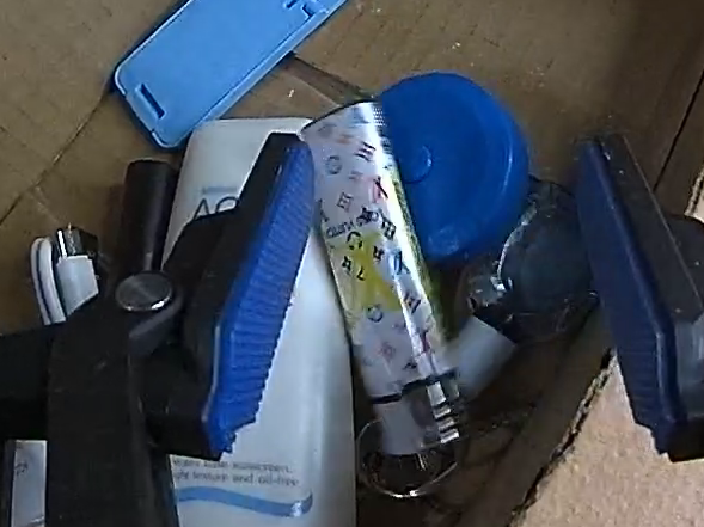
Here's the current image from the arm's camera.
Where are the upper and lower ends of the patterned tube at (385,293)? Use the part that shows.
(338,106) and (437,476)

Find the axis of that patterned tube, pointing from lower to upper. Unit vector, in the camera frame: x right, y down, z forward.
(-0.23, -0.97, 0.08)

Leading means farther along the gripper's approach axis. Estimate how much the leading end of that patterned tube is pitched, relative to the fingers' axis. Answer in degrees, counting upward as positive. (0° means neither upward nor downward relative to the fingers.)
49

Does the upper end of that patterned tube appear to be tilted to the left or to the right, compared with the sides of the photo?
left

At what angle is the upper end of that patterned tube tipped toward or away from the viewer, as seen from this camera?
away by 2°

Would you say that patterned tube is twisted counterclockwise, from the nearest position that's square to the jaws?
yes

